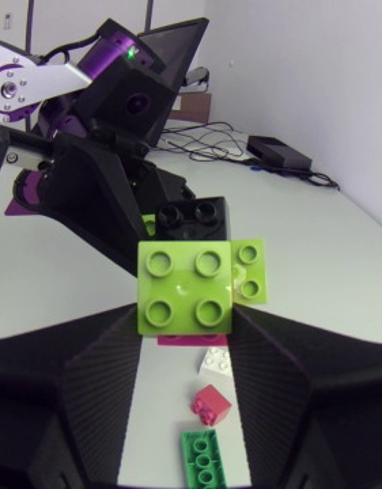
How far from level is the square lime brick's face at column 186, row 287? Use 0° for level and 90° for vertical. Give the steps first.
Normal (right, down, forward): (0.01, -0.20, -0.98)
Up: (0.12, -0.82, -0.56)
Result: 44°
